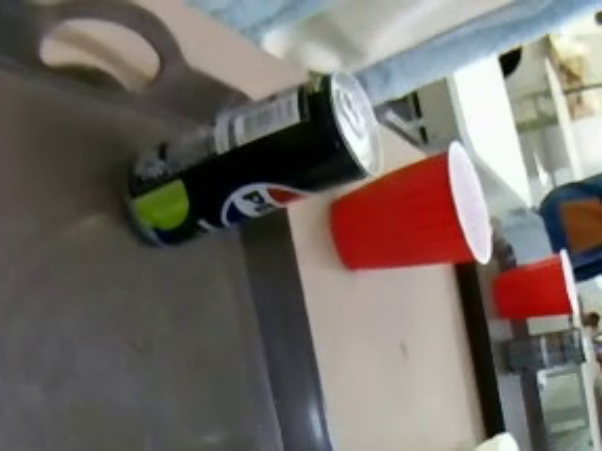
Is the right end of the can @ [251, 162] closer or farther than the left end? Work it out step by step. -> Ends: right [376, 119]; left [129, 212]
Axis, left to right (right, down, forward): x=0.89, y=-0.29, z=-0.35
Result: Closer.
